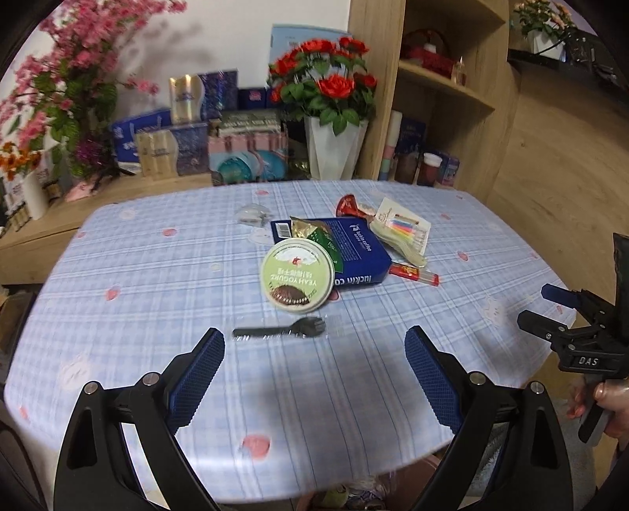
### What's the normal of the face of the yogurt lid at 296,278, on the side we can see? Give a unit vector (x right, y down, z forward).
(-0.09, -0.09, -0.99)

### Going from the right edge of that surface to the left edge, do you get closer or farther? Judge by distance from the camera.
farther

